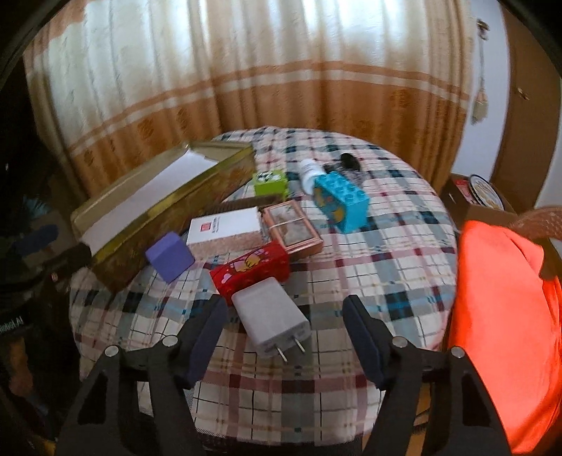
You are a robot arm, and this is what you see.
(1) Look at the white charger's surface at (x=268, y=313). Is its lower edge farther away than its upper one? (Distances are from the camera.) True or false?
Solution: false
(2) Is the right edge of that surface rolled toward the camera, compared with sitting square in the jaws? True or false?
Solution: true
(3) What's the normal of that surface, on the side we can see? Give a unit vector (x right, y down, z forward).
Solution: [-0.15, -0.85, -0.51]
